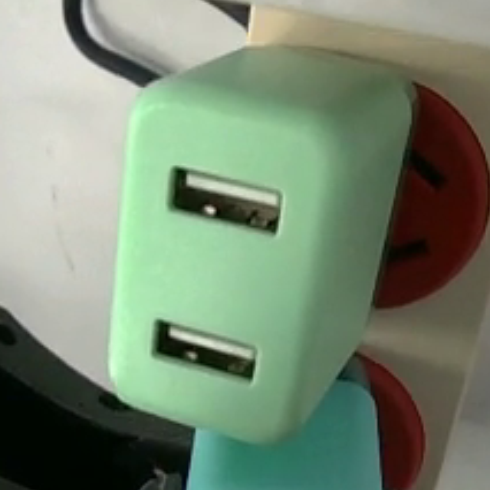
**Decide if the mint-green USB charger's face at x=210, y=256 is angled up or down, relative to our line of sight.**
Down.

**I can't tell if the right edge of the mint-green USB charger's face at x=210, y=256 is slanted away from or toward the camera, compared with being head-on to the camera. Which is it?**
Toward the camera.

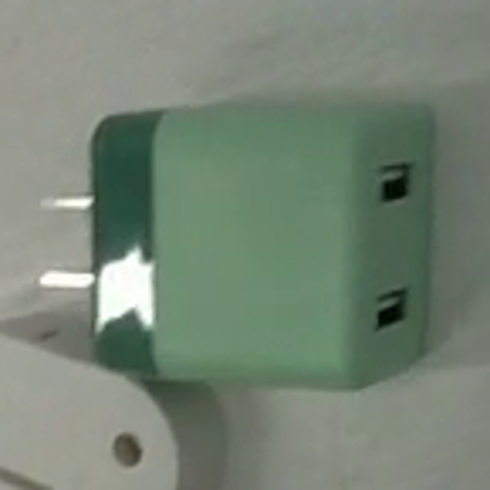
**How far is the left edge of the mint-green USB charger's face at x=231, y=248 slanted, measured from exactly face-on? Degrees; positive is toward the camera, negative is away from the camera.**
-27

